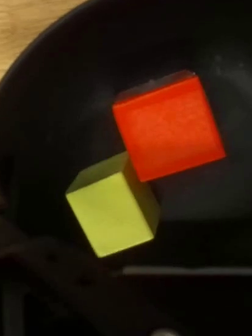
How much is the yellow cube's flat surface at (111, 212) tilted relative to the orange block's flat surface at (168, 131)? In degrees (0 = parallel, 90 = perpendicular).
3 deg
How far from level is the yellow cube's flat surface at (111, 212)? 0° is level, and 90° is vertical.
3 deg
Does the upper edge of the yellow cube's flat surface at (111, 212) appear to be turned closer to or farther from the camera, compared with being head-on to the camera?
Closer
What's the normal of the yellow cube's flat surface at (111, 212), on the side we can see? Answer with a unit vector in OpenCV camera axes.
(-0.05, 0.36, -0.93)
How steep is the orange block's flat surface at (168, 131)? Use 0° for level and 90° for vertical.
2 deg
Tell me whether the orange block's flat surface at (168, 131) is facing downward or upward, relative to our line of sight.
Down
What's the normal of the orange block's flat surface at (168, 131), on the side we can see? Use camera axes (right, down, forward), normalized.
(0.00, 0.35, -0.94)
